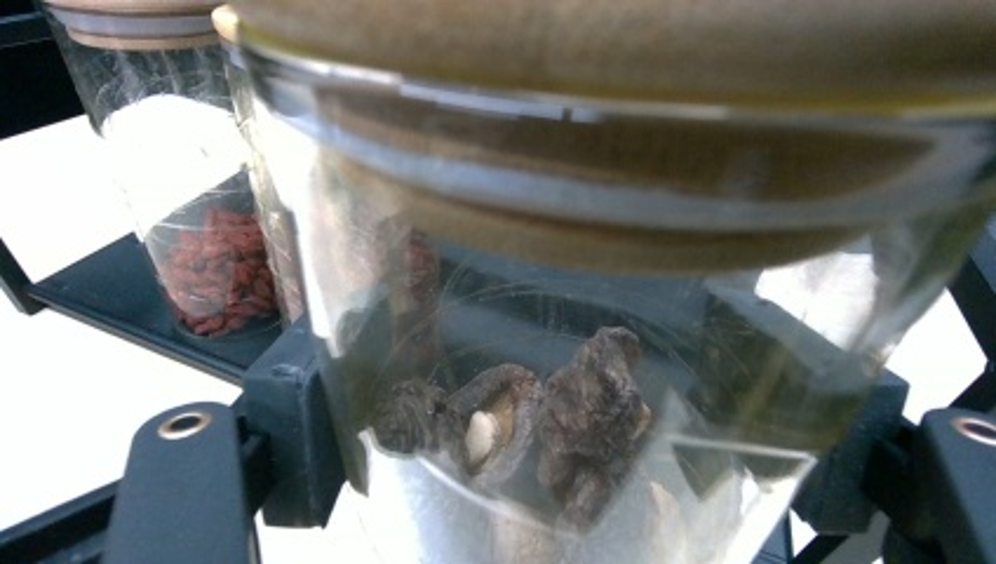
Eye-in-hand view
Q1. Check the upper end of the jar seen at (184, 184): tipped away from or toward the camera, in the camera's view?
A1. toward

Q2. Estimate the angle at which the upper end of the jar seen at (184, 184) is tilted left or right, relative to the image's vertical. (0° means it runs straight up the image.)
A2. left by 20 degrees

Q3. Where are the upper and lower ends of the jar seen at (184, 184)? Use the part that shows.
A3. (117, 0) and (238, 335)

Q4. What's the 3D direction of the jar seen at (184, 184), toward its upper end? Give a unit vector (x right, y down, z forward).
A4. [0.03, -0.81, -0.59]

